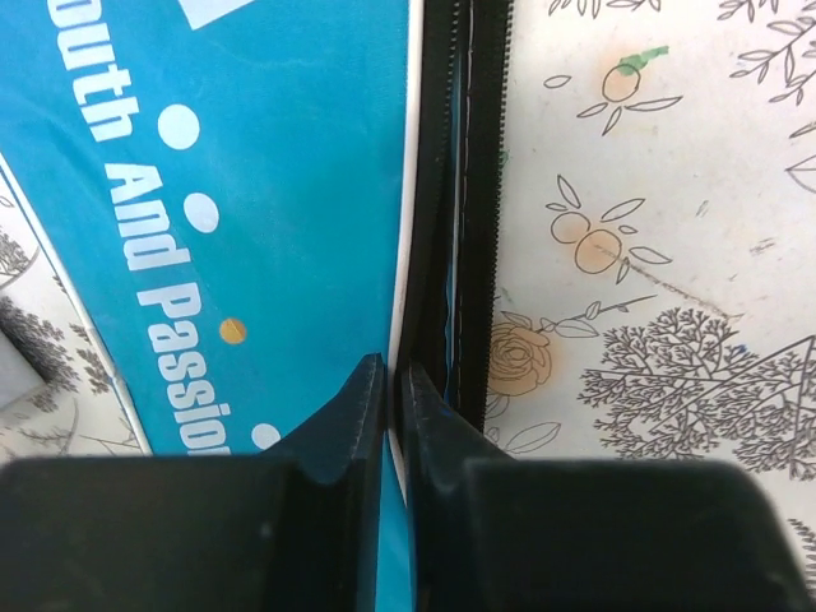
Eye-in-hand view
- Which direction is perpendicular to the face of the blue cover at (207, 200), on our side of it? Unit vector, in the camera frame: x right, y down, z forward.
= x=-0.13, y=0.37, z=-0.92
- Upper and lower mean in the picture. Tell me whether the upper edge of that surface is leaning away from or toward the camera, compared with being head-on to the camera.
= toward the camera
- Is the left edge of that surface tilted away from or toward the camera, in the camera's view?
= away from the camera
